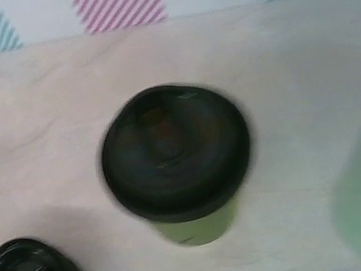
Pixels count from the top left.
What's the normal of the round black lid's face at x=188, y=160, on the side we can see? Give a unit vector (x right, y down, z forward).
(-0.18, -0.51, -0.84)
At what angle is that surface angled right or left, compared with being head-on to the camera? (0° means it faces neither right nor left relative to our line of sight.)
10° left
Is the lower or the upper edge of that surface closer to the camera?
the lower edge
